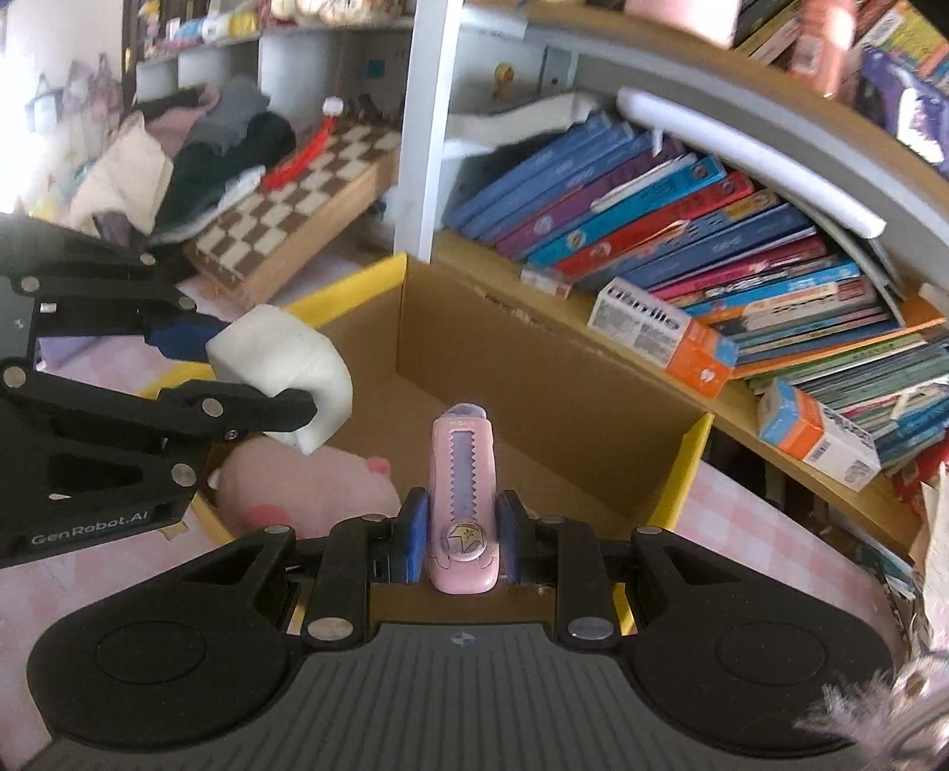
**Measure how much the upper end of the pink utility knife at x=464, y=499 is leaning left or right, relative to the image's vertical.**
1° right

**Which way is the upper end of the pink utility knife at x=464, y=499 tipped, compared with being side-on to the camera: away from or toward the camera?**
Away from the camera

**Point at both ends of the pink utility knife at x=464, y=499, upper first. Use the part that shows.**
x=465, y=403 and x=462, y=595

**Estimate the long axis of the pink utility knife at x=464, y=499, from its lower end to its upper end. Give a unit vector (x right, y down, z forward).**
(0.00, -0.79, 0.62)

